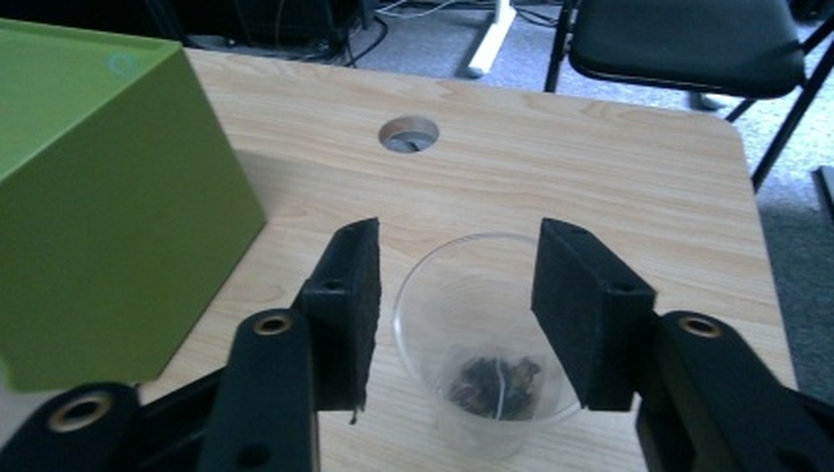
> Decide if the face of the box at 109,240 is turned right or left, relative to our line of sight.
Right.
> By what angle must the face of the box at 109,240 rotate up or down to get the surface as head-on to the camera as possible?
Turn it 16 degrees up.
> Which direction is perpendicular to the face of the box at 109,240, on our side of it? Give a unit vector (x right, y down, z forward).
(0.95, 0.21, -0.24)
